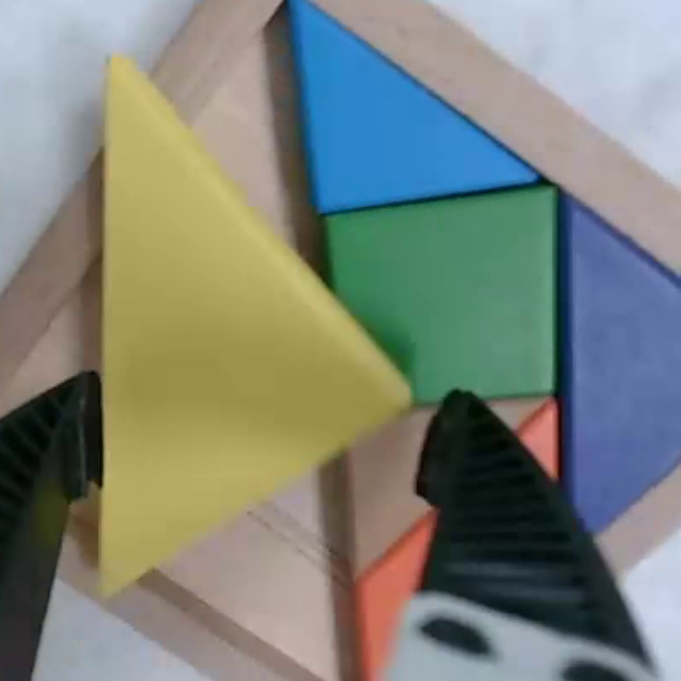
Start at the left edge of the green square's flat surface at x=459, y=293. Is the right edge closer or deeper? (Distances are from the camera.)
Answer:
Deeper
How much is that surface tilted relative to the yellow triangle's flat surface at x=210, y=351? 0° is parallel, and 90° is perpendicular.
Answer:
3°
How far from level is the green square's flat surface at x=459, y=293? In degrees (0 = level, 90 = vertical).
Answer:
1°
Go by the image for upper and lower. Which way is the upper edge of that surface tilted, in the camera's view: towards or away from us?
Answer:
Towards us
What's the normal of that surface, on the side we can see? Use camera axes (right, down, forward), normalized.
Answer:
x=0.12, y=0.34, z=-0.93
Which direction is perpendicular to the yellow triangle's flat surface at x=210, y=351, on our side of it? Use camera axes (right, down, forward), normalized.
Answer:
x=0.07, y=0.37, z=-0.93
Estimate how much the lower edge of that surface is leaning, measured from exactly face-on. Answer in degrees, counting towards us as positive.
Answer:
-23
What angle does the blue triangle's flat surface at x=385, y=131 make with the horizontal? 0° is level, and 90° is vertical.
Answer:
2°
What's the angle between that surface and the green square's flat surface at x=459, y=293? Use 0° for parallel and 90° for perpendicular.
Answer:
2°
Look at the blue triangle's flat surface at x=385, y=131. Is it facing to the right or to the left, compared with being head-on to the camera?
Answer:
To the right
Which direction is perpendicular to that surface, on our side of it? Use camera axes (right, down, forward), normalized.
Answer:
x=0.15, y=0.34, z=-0.93
